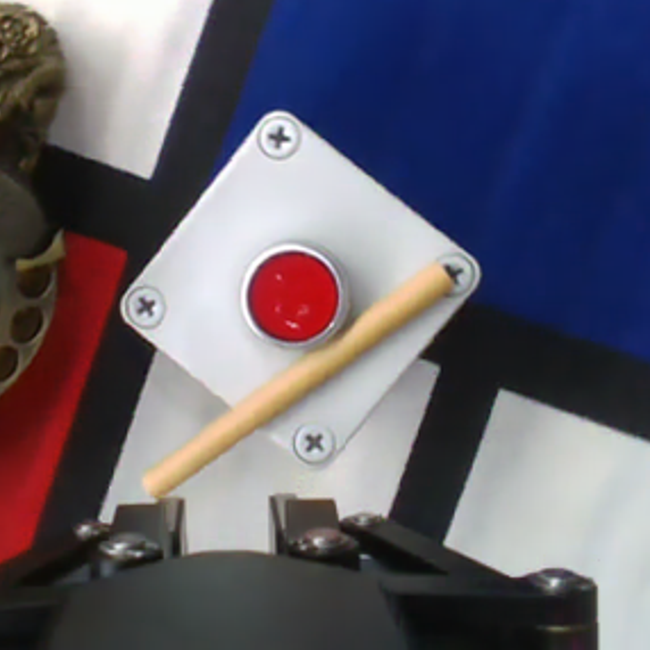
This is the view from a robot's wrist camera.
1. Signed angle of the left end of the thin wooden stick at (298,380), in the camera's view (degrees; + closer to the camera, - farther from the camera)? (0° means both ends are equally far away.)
-9
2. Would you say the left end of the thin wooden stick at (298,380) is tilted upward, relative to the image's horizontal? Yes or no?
No
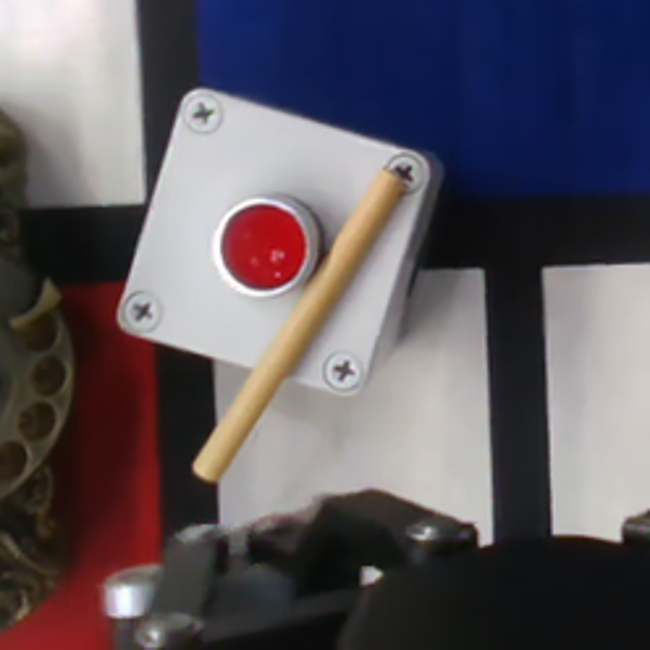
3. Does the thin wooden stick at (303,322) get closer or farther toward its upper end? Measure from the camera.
Closer
